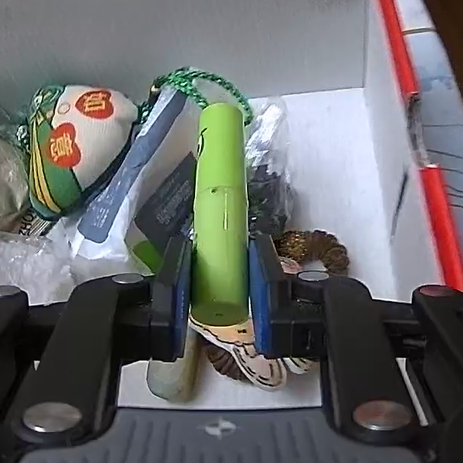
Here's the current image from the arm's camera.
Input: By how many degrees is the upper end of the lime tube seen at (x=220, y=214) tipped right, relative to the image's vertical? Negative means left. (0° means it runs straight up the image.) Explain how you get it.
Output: Ends: upper (x=219, y=103); lower (x=221, y=325)
Result: -1
